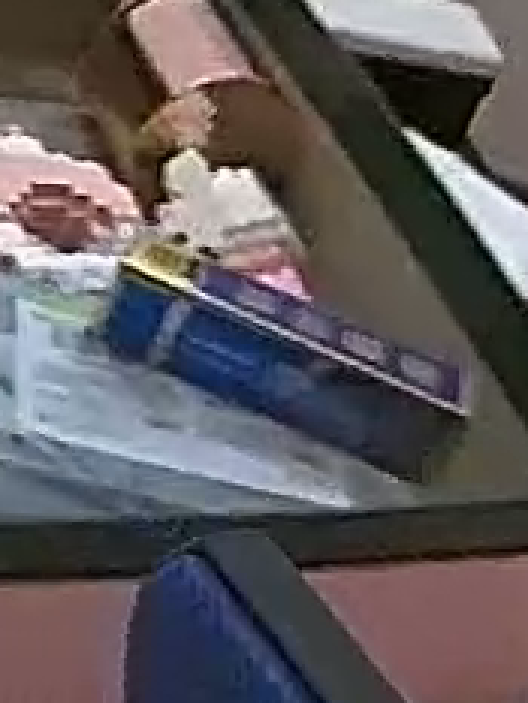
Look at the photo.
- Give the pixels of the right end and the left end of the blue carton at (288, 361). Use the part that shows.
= (462, 433) and (113, 288)
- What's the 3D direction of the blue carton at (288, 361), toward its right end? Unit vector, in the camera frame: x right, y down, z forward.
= (0.92, 0.38, 0.11)
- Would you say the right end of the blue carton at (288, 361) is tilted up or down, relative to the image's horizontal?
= down
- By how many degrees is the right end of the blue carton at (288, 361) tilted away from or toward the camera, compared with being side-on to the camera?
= away by 7 degrees
